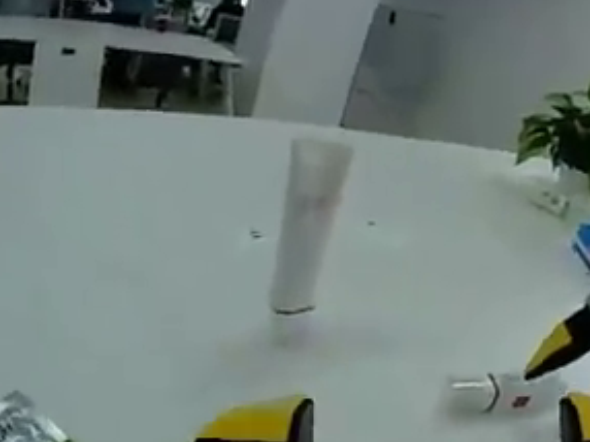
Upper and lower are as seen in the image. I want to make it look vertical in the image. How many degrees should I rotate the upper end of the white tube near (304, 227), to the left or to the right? turn it 12° to the left
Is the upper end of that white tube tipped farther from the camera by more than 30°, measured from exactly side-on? no
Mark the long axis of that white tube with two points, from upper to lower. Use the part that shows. (325, 139) and (287, 315)
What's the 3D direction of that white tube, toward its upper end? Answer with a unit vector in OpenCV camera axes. (0.20, -0.93, -0.31)
